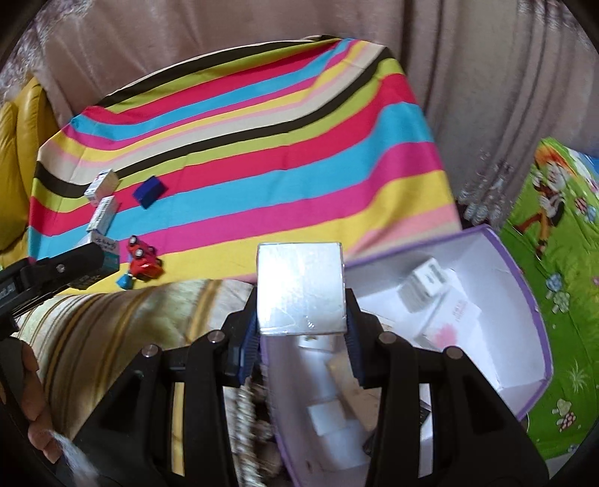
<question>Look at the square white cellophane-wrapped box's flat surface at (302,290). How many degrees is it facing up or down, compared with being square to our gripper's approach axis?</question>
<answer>38° up</answer>
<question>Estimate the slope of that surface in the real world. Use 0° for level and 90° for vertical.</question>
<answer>13°</answer>
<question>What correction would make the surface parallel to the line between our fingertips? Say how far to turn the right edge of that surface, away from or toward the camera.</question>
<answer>turn it 3° away from the camera</answer>
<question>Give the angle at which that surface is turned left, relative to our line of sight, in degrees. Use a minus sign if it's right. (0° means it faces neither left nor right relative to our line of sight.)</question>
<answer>3</answer>
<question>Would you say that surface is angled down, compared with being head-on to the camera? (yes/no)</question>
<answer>no</answer>
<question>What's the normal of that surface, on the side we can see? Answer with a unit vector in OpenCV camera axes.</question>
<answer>x=-0.07, y=-0.36, z=-0.93</answer>
